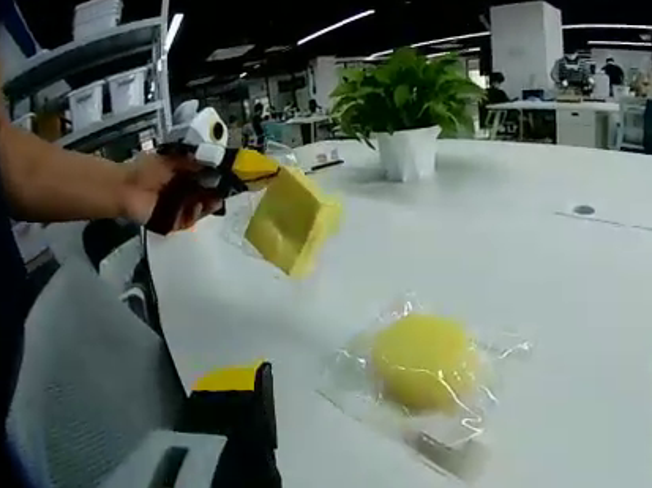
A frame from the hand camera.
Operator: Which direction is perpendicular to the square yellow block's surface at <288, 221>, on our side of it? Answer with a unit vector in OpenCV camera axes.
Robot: (-0.52, -0.16, -0.84)
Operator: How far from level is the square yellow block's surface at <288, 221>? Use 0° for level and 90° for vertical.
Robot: 53°
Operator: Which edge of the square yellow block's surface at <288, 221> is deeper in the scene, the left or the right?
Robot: left
